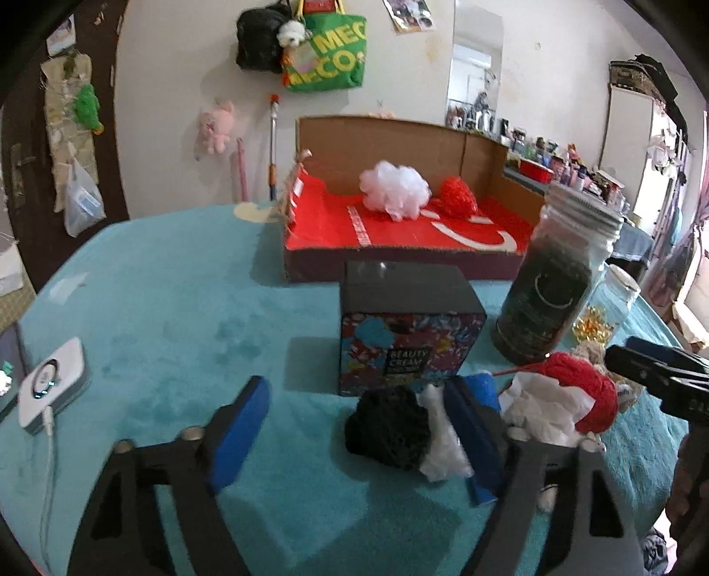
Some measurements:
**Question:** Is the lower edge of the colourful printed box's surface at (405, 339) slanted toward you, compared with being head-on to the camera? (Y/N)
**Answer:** N

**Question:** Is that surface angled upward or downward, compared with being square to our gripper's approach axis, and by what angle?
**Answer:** Downward by 26 degrees.

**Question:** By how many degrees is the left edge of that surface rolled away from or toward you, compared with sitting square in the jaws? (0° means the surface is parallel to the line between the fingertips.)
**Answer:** Toward me by 3 degrees.

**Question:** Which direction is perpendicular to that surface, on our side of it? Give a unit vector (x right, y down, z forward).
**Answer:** x=0.06, y=0.60, z=-0.80

